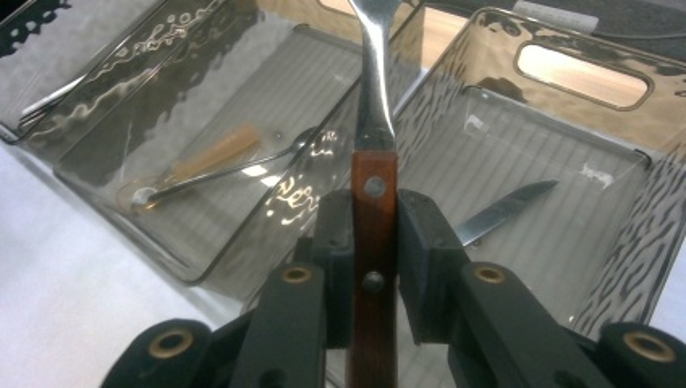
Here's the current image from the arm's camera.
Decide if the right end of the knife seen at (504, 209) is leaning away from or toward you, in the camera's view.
Away from me.
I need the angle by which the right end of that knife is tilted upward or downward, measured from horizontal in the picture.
Upward by 32°.
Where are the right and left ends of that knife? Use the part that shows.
(554, 178) and (458, 238)
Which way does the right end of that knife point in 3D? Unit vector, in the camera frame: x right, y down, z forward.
x=0.86, y=-0.50, z=0.10
